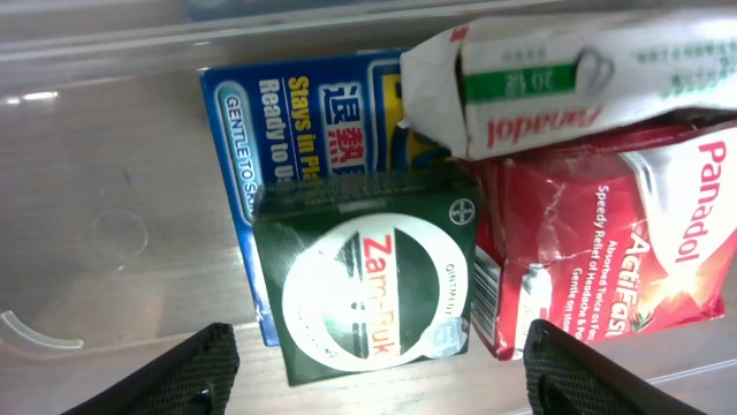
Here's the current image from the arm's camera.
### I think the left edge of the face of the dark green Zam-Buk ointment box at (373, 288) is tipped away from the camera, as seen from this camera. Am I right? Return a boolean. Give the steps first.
Normal (right, down, forward): x=0.18, y=0.38, z=-0.91
Result: false

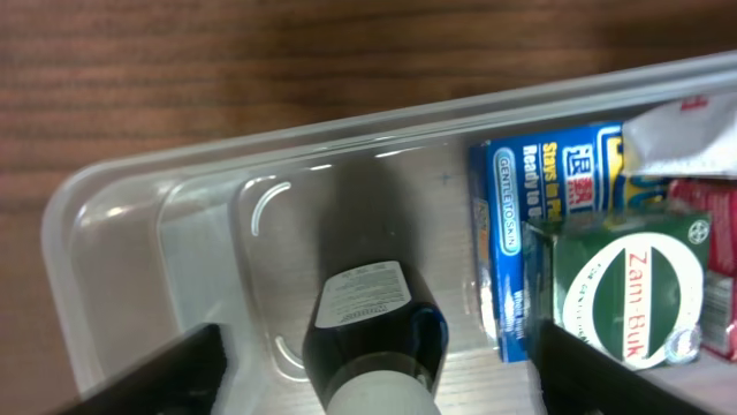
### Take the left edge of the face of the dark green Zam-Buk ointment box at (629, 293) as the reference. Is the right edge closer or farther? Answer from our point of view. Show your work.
Normal (right, down, forward): x=0.07, y=0.16, z=-0.98
Result: farther

